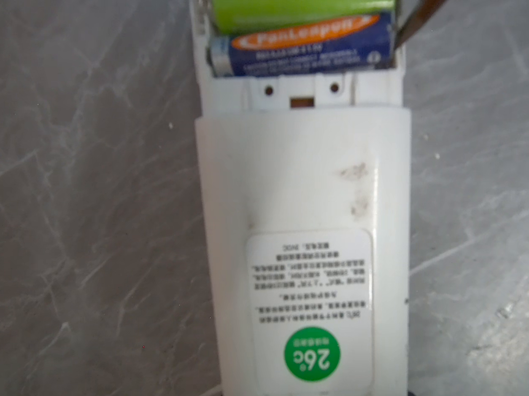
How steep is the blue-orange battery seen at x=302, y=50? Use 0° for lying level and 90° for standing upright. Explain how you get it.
Ends: right x=393, y=38; left x=211, y=61
Axis, left to right (right, down, forward): [0.97, -0.10, -0.24]
Up: [-0.40, 0.04, -0.91]
Result: 10°

